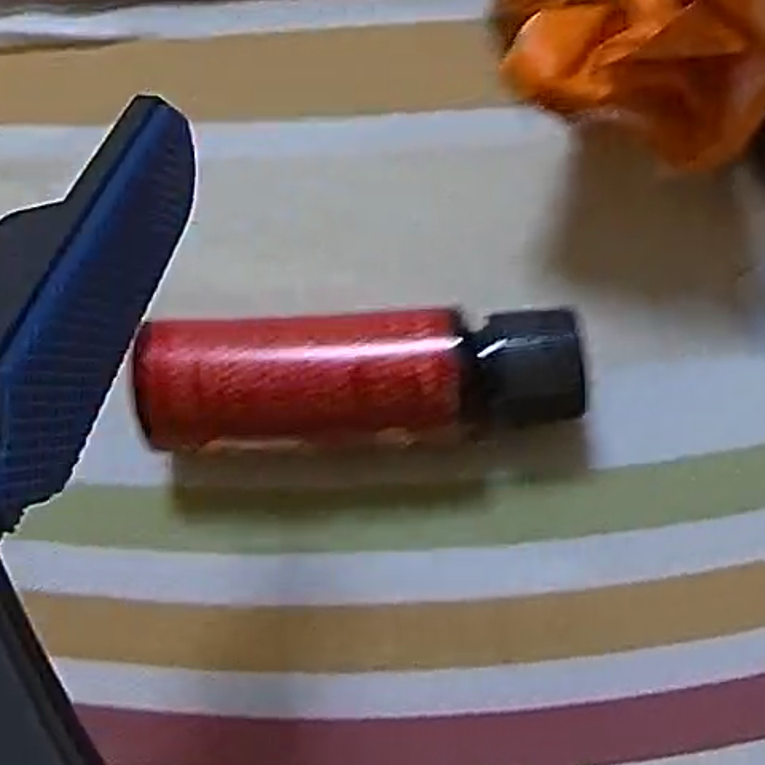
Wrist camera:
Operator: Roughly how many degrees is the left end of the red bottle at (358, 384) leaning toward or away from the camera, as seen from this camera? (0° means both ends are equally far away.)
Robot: Away from the camera by 6°.
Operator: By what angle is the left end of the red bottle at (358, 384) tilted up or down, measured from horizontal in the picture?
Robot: Down by 4°.
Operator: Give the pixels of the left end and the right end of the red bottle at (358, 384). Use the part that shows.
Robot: (130, 392) and (586, 357)
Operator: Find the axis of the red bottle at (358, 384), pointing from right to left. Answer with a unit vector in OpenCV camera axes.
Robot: [-0.99, 0.11, 0.07]
